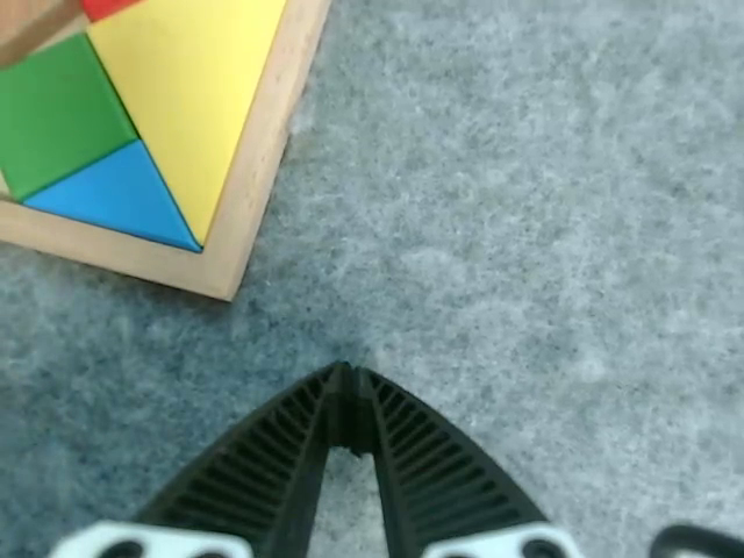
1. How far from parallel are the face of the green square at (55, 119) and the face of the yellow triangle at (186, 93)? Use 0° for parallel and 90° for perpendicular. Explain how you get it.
Normal (right, down, forward): (0.00, -0.14, -0.99)
Other normal: (0.03, -0.15, -0.99)
Result: 2 deg.
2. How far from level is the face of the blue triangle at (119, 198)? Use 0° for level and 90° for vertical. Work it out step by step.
Normal (right, down, forward): (-0.01, -0.16, -0.99)
Up: (0.00, -0.17, -0.98)
Result: 1 deg.
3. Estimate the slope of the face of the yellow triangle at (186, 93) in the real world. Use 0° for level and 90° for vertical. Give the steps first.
Normal (right, down, forward): (0.03, -0.15, -0.99)
Up: (0.00, -0.17, -0.98)
Result: 2 deg.
